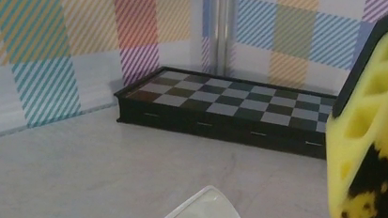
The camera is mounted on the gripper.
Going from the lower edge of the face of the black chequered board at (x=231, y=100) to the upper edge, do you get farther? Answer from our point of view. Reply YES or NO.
YES

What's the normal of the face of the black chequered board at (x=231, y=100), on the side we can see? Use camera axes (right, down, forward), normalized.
[0.03, -0.94, -0.35]

